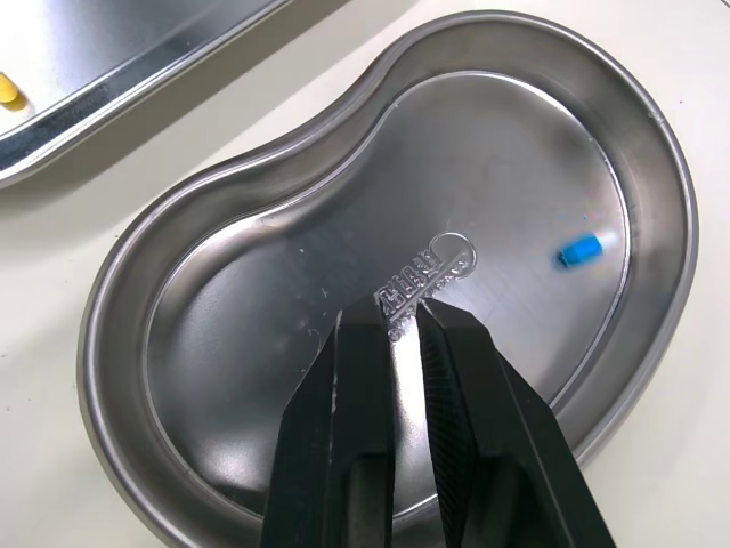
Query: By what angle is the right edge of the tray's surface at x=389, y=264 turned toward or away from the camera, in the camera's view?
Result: away by 10 degrees
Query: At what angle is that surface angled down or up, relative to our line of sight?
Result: up by 15 degrees
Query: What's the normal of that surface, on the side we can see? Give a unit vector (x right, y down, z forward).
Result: x=0.12, y=-0.23, z=-0.97
